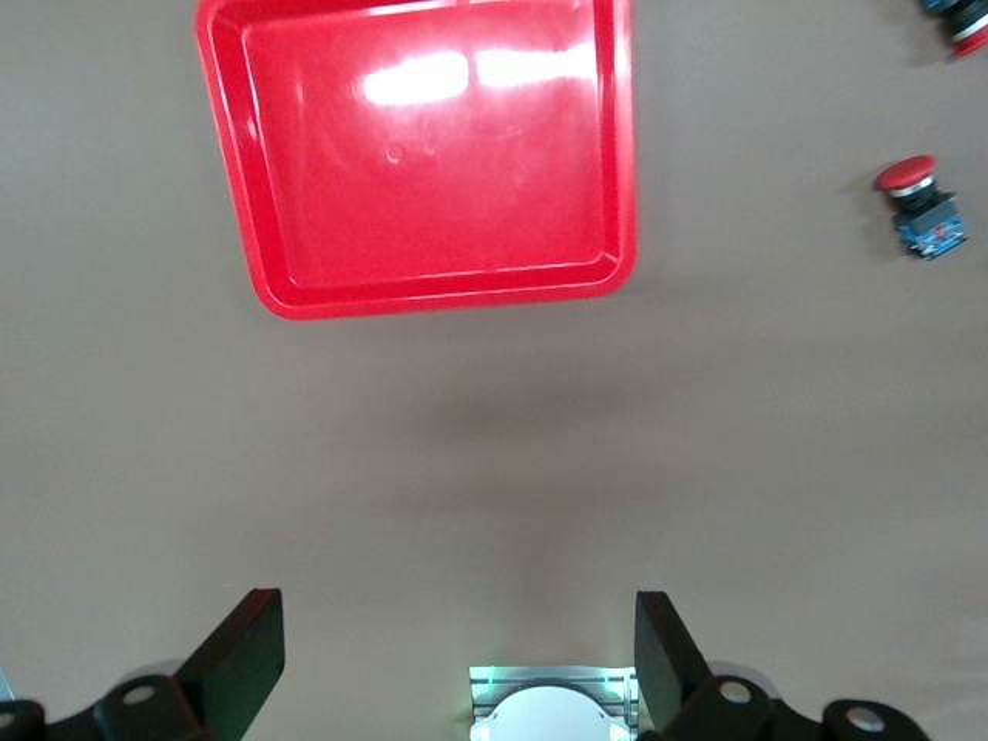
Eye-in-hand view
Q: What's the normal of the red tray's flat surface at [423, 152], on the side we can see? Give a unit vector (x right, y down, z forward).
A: x=-0.06, y=0.36, z=-0.93
